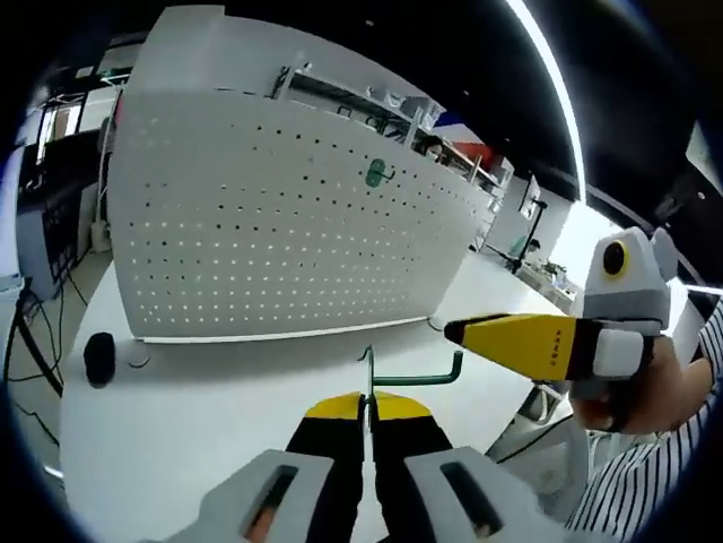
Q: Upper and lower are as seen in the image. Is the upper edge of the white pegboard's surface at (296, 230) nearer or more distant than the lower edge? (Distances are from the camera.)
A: nearer
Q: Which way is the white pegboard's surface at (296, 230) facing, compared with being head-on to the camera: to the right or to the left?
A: to the right
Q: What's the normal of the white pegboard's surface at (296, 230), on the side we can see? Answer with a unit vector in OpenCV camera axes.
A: x=0.48, y=0.51, z=-0.71
